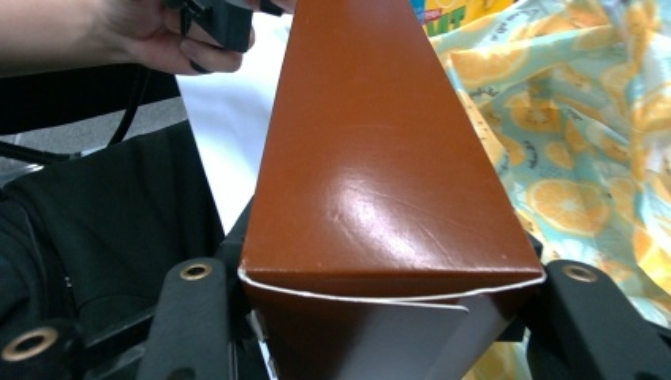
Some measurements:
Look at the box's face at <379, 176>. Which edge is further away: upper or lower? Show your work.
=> Normal (right, down, forward): (0.03, -0.68, -0.73)
Result: the upper edge
